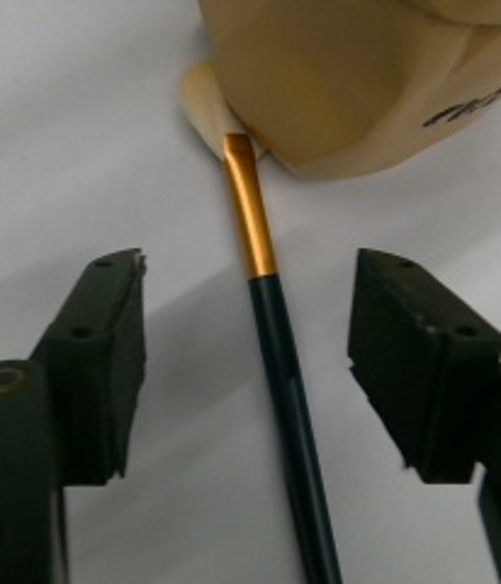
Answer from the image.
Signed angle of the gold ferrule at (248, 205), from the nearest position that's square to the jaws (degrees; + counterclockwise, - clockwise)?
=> 12
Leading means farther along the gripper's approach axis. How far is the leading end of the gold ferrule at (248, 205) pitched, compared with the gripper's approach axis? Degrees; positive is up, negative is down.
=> 68
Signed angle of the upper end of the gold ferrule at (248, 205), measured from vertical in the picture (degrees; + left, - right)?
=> 11
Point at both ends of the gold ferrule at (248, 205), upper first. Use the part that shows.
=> (234, 133) and (262, 275)
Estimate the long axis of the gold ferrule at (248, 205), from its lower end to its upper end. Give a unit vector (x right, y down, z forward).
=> x=-0.19, y=-0.98, z=0.06
